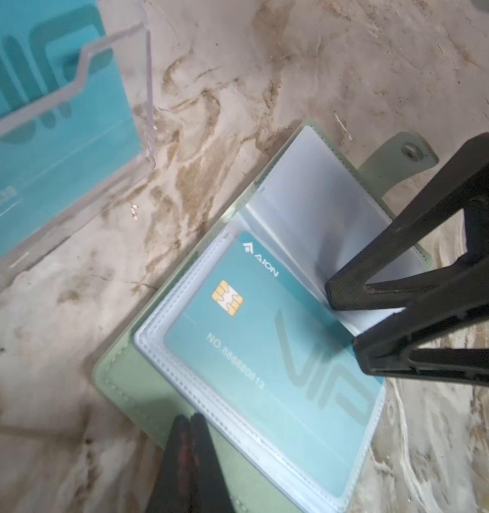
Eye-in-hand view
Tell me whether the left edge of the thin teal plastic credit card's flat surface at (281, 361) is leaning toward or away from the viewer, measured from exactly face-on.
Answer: toward the viewer
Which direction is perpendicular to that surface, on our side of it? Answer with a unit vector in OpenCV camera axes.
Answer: [0.51, -0.29, -0.81]
